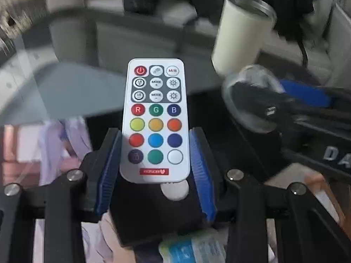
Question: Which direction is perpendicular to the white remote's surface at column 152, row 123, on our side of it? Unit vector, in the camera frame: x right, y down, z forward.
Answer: [0.04, -0.31, -0.95]

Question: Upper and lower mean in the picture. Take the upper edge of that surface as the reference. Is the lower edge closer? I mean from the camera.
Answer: Yes.

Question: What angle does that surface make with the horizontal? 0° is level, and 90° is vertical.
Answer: 20 degrees.

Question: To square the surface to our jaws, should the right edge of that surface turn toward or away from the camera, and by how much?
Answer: Turn it 3 degrees away from the camera.

